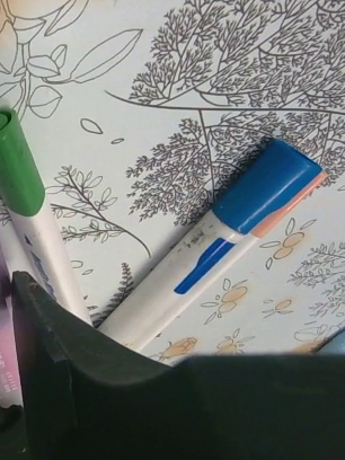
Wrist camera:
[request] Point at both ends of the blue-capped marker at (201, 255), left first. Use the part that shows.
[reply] (113, 343) and (303, 154)
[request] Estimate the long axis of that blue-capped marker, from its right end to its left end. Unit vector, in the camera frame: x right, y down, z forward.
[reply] [-0.61, 0.72, 0.34]
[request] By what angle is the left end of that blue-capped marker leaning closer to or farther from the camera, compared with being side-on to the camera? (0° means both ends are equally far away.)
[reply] Farther by 21°.
